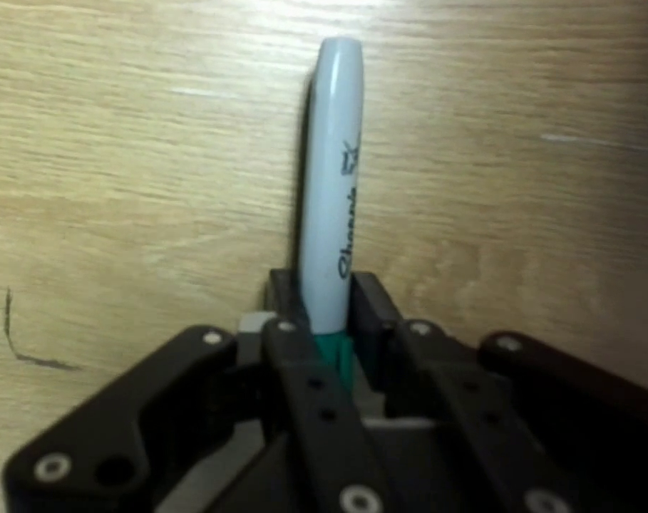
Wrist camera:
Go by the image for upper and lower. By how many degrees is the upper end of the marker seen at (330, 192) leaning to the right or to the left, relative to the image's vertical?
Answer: 4 degrees to the right
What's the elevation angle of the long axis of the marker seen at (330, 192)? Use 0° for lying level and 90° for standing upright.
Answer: 9 degrees
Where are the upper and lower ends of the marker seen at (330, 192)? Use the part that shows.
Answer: (341, 37) and (320, 335)
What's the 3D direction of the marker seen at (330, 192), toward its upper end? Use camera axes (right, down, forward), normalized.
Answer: [0.07, -1.00, -0.03]
